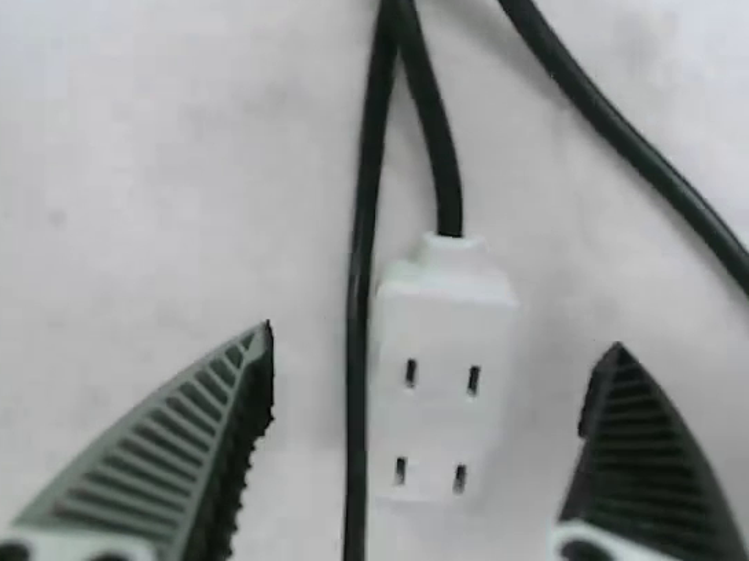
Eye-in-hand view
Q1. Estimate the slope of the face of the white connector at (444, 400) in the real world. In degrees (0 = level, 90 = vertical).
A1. 4 degrees

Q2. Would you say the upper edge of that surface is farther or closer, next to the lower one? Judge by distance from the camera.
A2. closer

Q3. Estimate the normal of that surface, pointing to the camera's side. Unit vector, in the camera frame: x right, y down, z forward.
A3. [-0.01, 0.40, -0.91]

